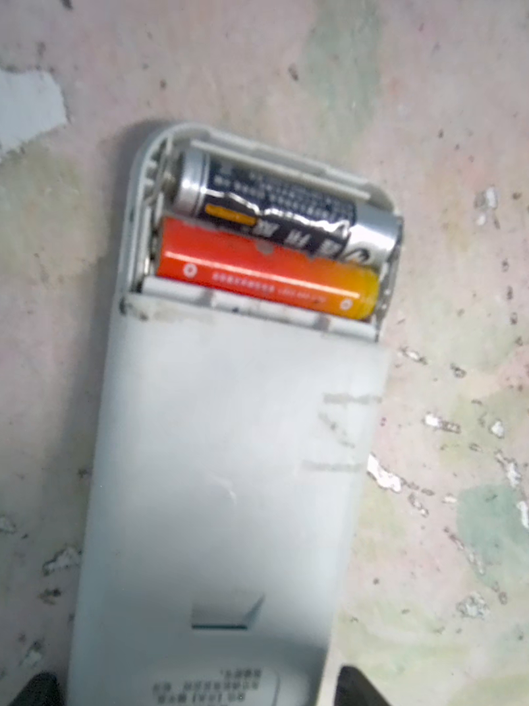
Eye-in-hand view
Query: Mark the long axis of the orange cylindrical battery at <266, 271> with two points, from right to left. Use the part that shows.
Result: <377, 301> and <159, 244>
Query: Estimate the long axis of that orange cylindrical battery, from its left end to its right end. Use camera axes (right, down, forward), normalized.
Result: x=0.92, y=0.20, z=0.33
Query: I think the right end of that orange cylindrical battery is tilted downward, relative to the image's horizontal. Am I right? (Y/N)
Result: Y
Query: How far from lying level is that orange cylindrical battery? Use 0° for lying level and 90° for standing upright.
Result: 2°
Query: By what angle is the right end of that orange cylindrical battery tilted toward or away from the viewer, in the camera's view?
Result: away from the viewer by 18°
